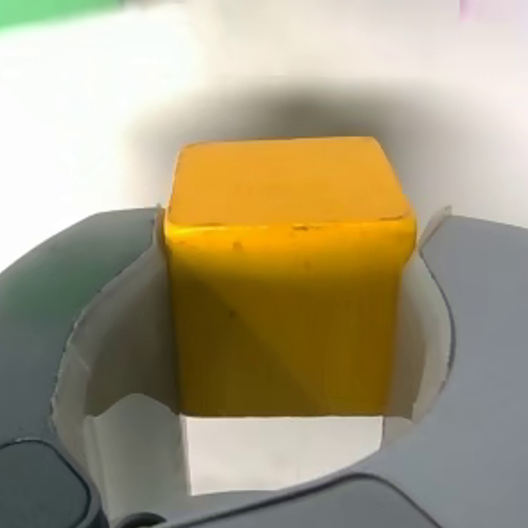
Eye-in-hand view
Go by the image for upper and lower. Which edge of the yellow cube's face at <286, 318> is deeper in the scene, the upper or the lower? The lower edge.
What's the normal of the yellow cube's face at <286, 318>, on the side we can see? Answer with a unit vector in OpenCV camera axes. [-0.01, 0.41, -0.91]
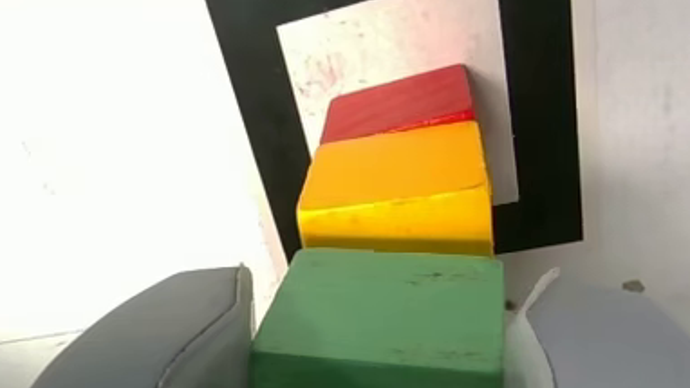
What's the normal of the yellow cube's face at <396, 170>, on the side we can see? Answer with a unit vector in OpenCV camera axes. [-0.18, -0.90, -0.41]
